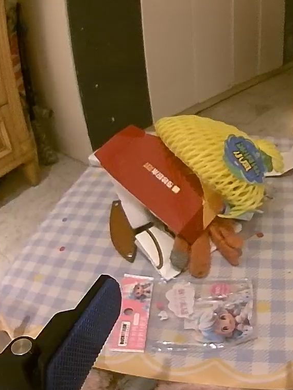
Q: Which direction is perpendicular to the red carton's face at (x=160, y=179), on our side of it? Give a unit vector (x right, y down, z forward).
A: (0.01, -0.36, -0.93)
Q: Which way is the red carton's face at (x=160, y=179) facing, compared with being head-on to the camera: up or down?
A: up
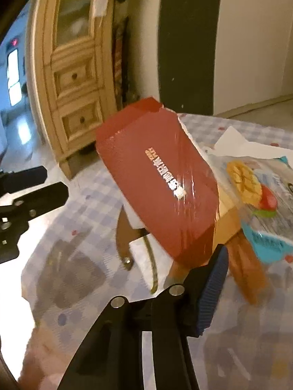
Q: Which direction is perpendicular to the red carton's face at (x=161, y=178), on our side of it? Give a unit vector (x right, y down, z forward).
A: (-0.23, -0.21, -0.95)
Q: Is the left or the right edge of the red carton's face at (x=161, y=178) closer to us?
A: the right edge
